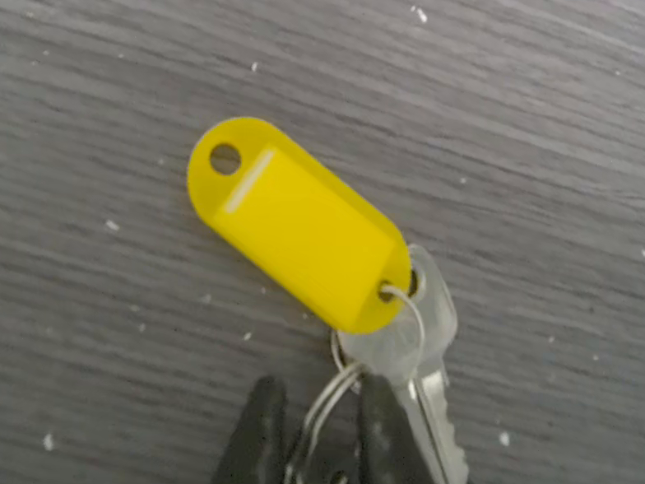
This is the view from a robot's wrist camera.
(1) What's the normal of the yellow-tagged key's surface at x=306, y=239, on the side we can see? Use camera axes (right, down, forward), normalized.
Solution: x=0.14, y=0.02, z=-0.99
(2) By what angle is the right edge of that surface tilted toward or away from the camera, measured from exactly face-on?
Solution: 6° away
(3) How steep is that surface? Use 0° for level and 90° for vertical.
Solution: 5°
